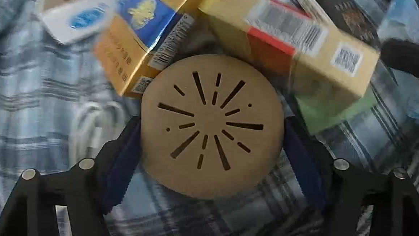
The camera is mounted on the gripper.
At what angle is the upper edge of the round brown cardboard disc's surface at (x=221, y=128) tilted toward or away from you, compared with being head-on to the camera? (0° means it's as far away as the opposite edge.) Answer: 13° away
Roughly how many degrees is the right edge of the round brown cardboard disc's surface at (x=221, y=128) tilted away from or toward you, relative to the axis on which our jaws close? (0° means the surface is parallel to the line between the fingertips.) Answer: 2° toward
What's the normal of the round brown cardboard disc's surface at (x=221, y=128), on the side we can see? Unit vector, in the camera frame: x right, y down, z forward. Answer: (-0.03, -0.27, -0.96)
